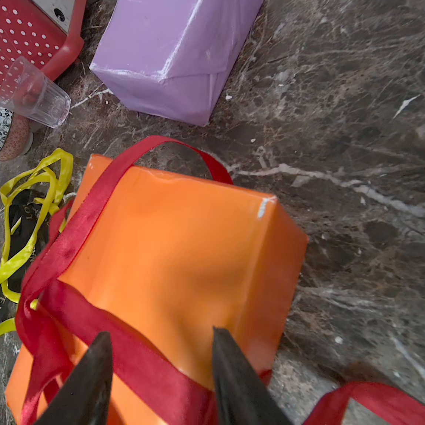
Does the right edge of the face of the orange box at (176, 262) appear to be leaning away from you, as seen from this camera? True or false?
false

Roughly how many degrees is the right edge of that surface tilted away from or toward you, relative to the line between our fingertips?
toward by 34 degrees

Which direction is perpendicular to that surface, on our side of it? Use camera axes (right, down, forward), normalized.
(-0.40, -0.22, -0.89)

